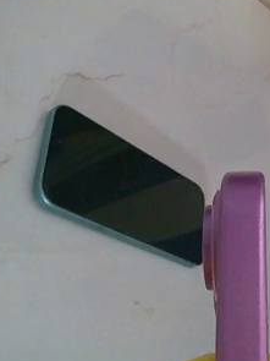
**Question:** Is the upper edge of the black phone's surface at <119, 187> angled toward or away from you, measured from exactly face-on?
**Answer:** Away.

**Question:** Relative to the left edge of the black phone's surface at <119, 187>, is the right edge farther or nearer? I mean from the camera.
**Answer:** Farther.

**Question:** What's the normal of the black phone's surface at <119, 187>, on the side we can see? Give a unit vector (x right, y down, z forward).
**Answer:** (0.69, -0.31, -0.66)

